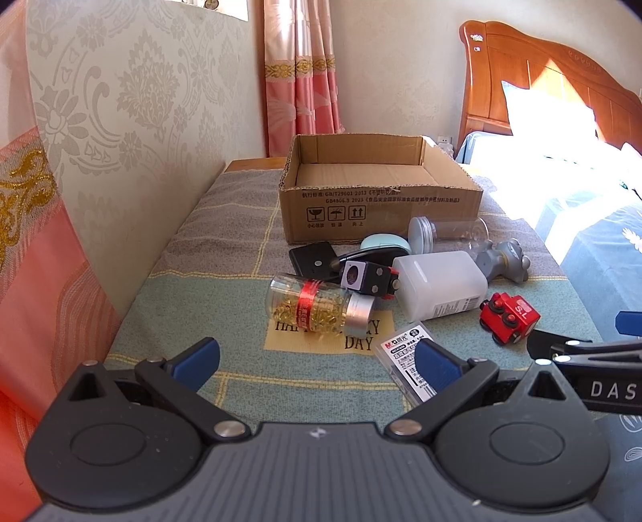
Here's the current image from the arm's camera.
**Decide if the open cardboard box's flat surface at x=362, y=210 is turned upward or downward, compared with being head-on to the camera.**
down

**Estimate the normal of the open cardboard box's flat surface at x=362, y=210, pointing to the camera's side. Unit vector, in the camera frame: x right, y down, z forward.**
[0.03, 0.64, -0.77]

